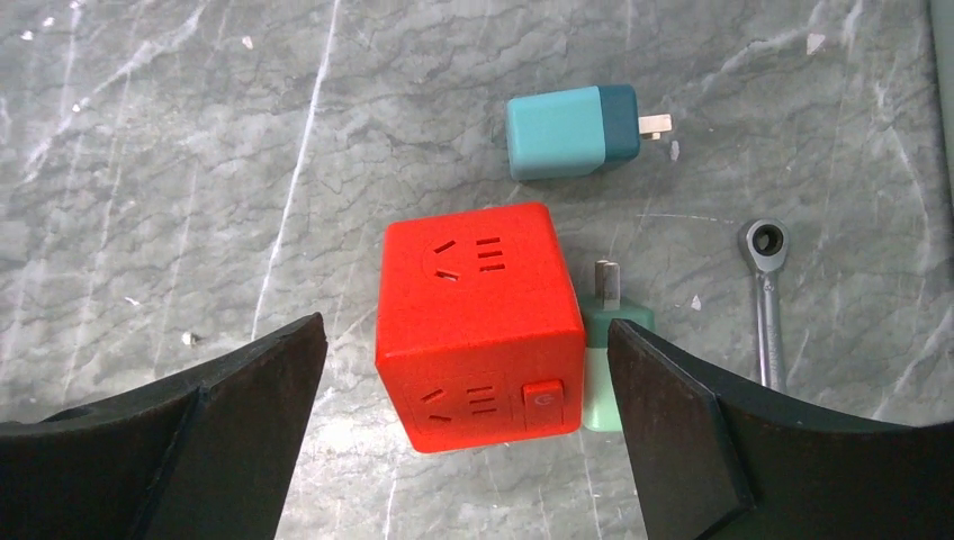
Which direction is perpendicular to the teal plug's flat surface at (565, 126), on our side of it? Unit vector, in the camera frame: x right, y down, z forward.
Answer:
(-0.12, 0.06, -0.99)
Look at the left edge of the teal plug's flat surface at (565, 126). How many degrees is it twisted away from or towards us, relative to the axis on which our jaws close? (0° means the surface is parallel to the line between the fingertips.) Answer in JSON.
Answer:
{"direction": "away", "degrees": 5}
